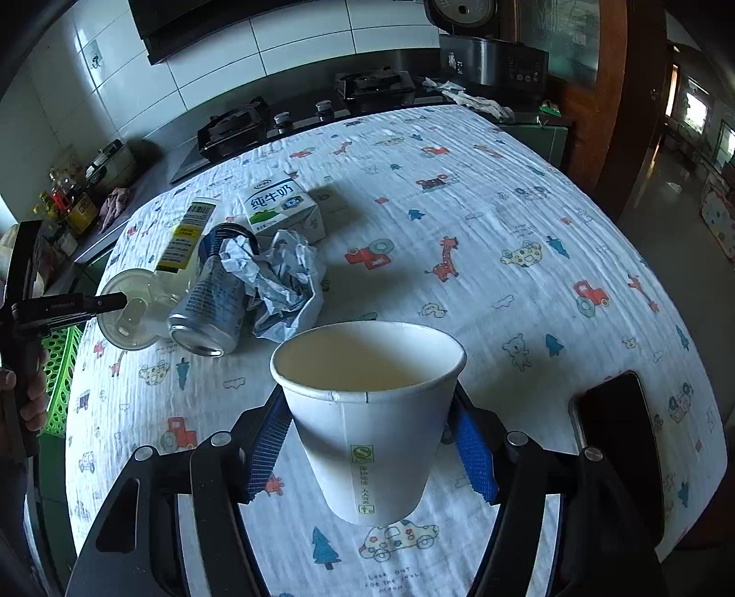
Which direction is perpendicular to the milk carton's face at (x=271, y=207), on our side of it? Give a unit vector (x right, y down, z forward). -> x=-0.09, y=-0.61, z=-0.79
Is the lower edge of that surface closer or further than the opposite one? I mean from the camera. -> closer
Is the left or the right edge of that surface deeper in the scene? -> left
